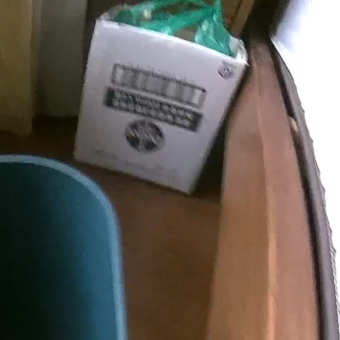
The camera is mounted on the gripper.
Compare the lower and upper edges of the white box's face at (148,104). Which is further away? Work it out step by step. Normal (right, down, forward): (-0.09, 0.51, -0.86)
Result: lower
